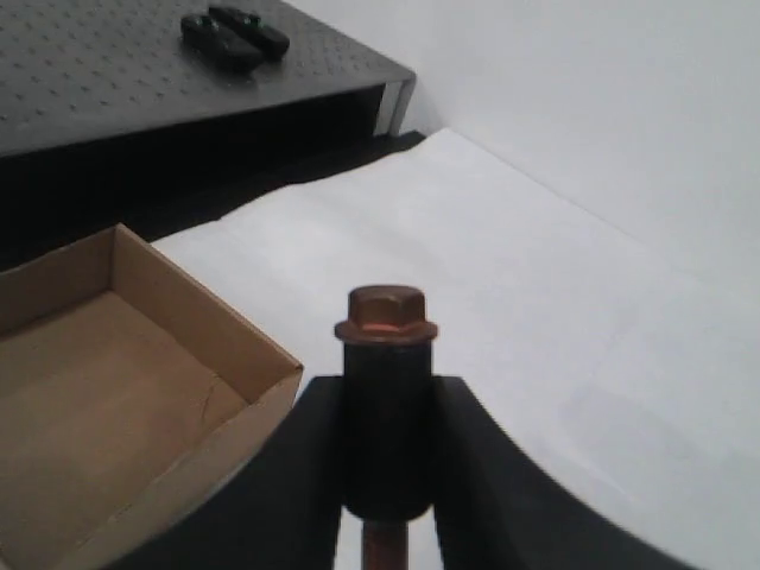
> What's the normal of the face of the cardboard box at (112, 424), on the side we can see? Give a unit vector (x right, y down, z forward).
x=0.30, y=-0.74, z=-0.60
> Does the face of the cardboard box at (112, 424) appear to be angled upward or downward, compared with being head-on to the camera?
Upward.
